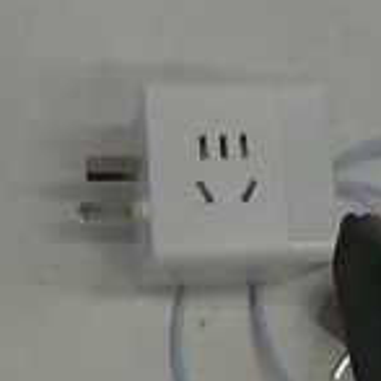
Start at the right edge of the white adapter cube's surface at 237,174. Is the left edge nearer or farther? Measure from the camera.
Nearer

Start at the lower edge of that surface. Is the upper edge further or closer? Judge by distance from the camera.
Further

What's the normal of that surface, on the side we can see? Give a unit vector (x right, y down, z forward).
x=0.14, y=-0.19, z=-0.97

